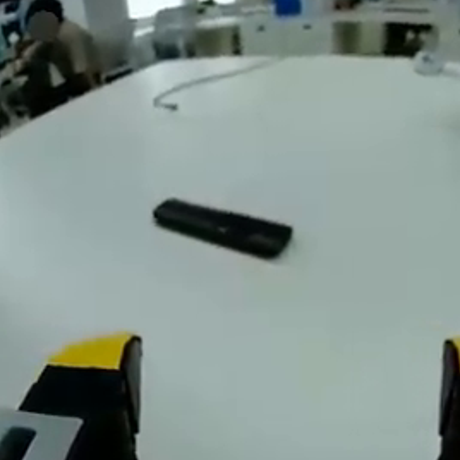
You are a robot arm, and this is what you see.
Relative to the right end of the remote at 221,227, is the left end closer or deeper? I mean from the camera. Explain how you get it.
Ends: left 153,209; right 290,244
Axis, right to left (right, down, forward): (-0.83, -0.21, 0.52)
Result: Deeper.

